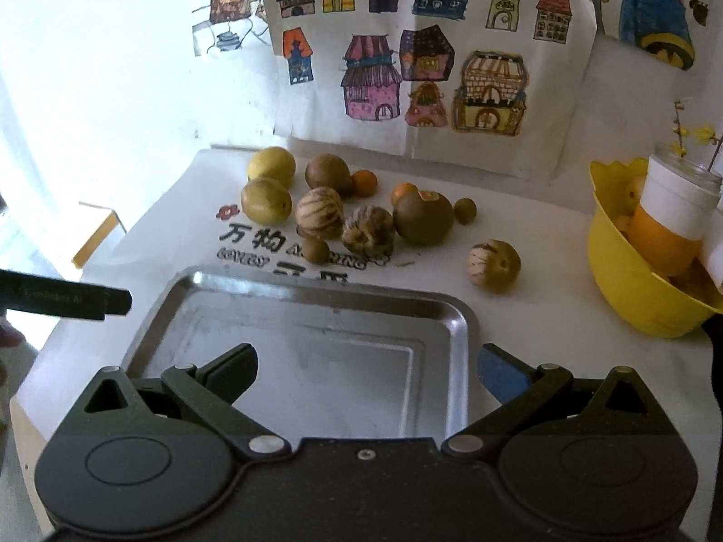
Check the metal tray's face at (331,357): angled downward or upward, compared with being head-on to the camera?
upward
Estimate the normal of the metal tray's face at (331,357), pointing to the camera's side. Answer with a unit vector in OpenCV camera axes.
x=-0.04, y=-0.66, z=-0.75
